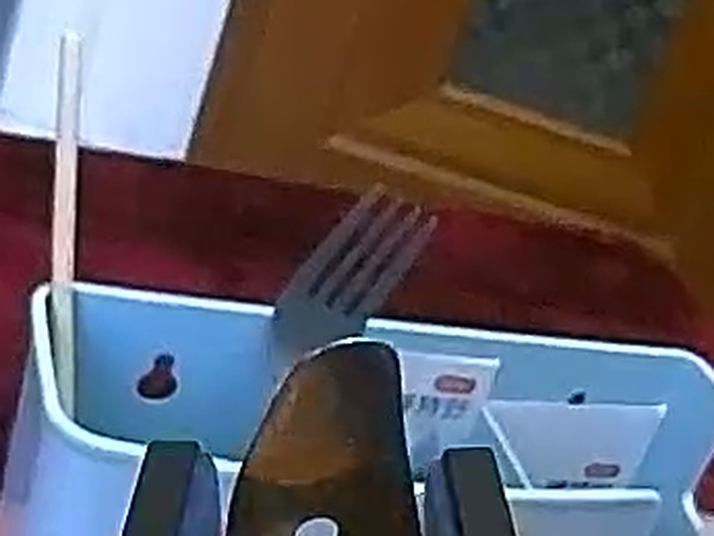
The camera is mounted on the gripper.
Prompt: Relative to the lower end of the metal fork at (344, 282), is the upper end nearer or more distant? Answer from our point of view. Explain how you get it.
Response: Ends: upper (422, 203); lower (265, 360)
Axis, lower to upper (right, down, forward): [0.68, -0.69, -0.27]
Result: Nearer

